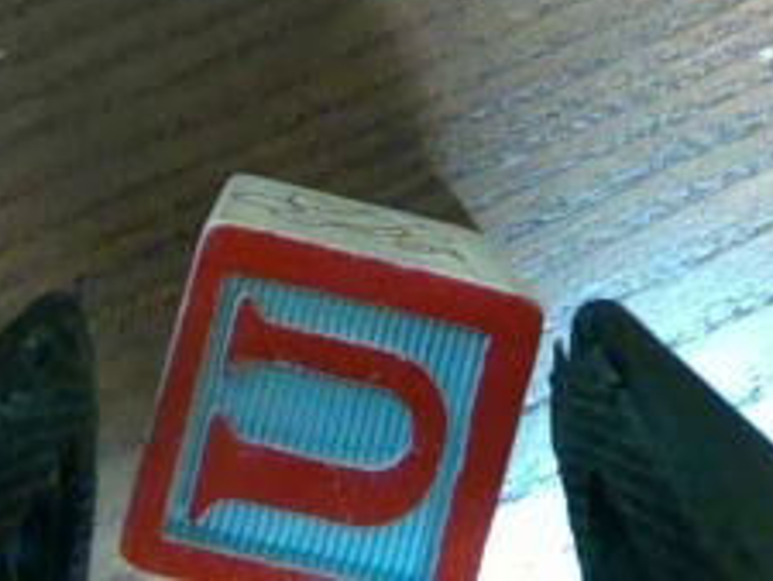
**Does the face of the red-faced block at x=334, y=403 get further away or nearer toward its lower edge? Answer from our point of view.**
further away

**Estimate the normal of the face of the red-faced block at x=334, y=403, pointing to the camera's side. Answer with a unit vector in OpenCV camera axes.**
(0.08, 0.19, -0.98)

